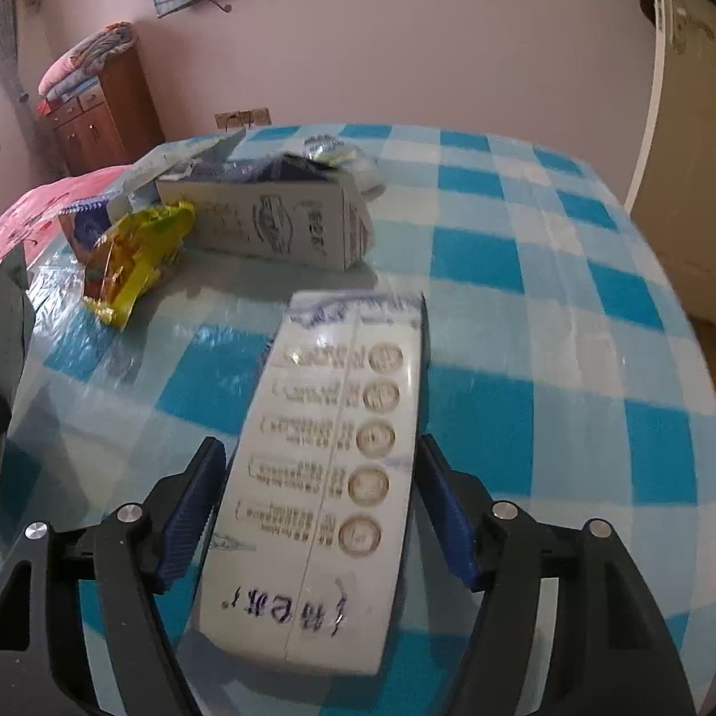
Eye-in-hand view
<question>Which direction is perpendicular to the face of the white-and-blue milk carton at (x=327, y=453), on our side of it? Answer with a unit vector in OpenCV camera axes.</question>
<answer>(-0.09, -0.61, -0.79)</answer>
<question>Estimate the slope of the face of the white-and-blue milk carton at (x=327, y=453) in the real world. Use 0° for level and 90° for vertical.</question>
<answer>5°</answer>
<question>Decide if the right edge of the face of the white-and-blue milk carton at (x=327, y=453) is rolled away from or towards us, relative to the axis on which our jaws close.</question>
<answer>towards</answer>
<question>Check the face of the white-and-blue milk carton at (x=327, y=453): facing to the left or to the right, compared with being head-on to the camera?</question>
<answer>left</answer>
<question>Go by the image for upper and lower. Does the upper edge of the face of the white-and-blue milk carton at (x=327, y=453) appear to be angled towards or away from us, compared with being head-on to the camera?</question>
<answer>away</answer>
